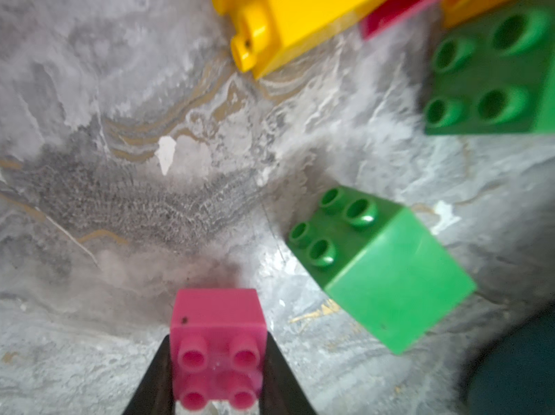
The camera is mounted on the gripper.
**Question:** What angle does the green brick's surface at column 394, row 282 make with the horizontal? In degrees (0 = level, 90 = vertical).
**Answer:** 1 degree

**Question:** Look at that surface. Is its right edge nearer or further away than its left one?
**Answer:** further away

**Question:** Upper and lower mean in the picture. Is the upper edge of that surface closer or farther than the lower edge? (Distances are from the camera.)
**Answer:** closer

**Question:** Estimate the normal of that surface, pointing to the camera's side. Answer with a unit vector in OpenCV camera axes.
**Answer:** [0.30, 0.25, -0.92]

